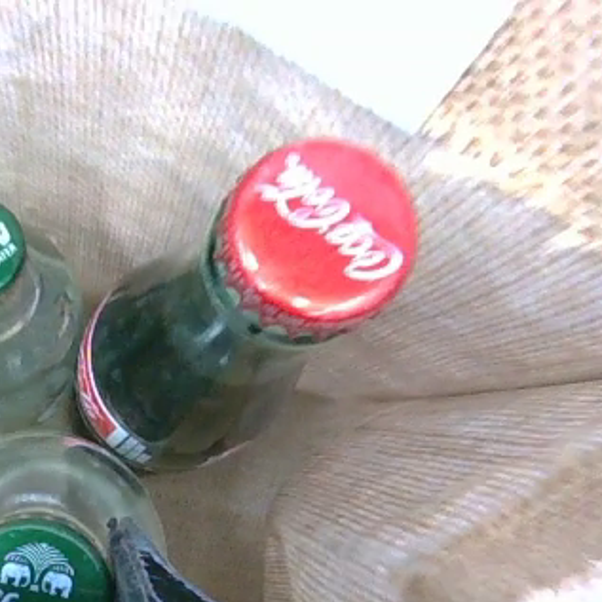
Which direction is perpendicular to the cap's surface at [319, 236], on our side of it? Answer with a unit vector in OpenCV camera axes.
x=0.19, y=-0.14, z=-0.97
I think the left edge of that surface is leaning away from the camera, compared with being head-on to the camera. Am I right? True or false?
false
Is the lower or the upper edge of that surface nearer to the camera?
the lower edge
